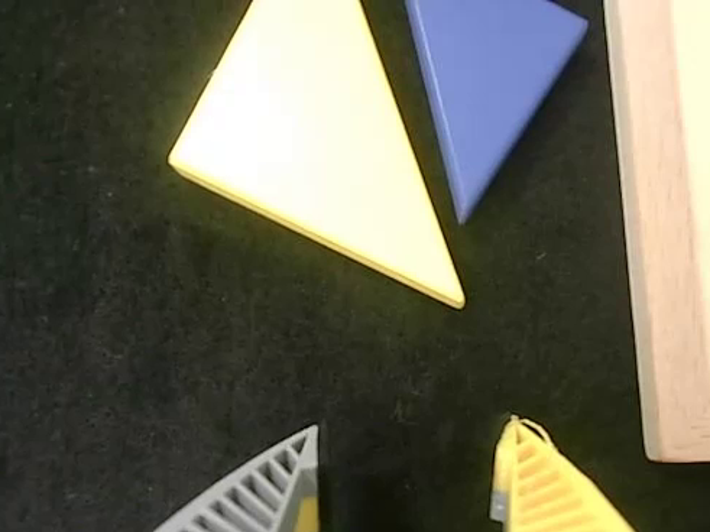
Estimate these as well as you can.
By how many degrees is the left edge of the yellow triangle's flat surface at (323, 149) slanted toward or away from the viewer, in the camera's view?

8 deg away from the viewer.

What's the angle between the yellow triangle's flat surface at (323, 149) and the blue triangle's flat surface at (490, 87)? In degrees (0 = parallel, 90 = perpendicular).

1 deg.

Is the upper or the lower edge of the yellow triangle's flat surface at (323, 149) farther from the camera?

The upper edge.

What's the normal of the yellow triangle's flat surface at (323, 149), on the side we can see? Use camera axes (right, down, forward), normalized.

x=-0.08, y=-0.26, z=-0.96

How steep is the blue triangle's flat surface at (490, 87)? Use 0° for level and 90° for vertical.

1 deg.

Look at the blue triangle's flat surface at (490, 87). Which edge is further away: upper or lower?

The upper edge.

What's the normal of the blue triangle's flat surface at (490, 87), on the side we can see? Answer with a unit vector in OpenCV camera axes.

x=-0.11, y=-0.26, z=-0.96

